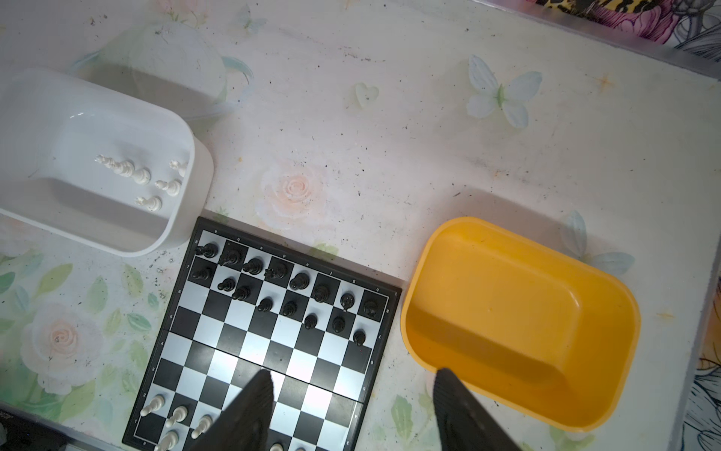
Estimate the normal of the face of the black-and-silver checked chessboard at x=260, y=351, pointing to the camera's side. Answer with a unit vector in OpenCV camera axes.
x=0.01, y=-0.10, z=-0.99

